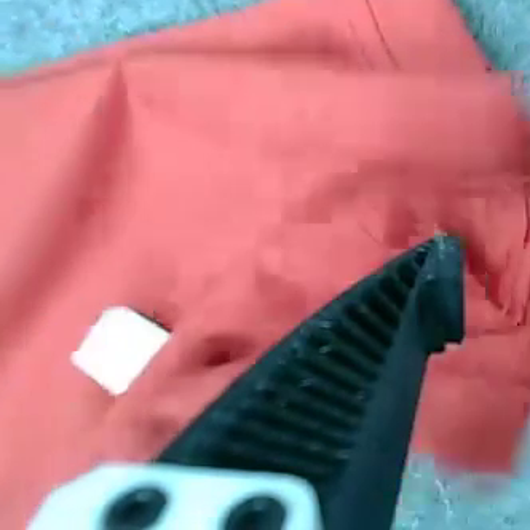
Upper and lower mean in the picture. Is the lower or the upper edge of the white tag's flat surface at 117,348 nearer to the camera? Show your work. Normal (right, down, forward): (-0.13, 0.08, -0.99)
Result: the upper edge
